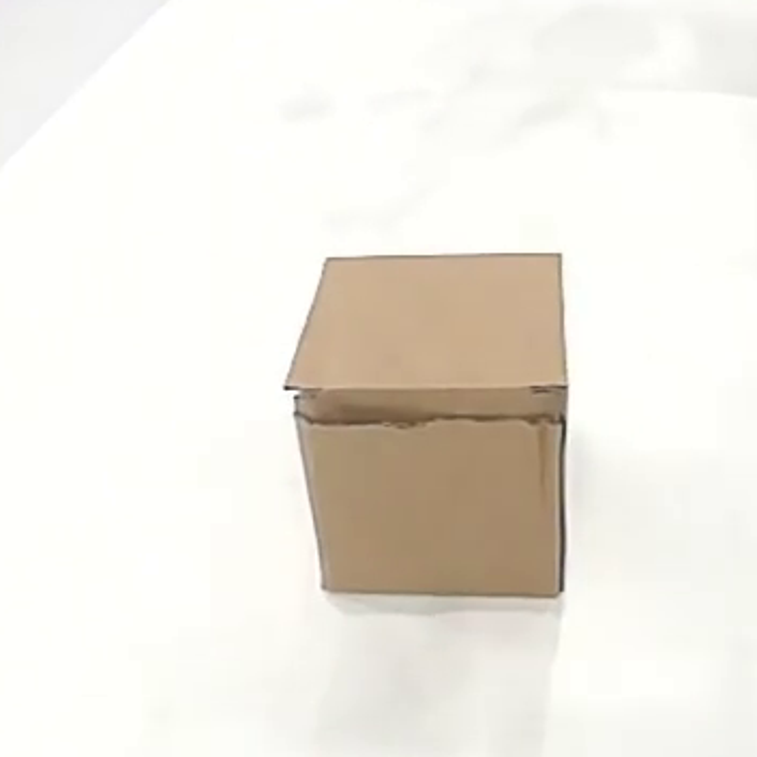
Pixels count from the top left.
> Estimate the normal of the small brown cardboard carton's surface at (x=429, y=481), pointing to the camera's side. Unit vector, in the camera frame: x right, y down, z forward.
(-0.13, 0.60, -0.79)
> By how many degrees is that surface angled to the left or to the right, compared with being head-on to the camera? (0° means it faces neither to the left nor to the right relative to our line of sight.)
to the left by 8 deg
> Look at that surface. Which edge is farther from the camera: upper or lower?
the lower edge
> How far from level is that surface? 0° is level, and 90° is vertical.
85 deg
